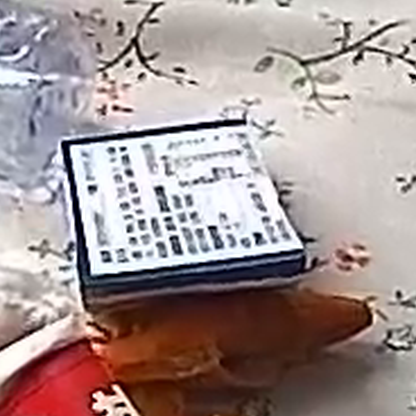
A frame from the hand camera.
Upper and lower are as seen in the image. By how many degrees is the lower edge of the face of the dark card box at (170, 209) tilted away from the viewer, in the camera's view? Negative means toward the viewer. -63
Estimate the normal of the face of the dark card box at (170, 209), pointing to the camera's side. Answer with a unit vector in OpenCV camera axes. (-0.06, -0.89, -0.45)
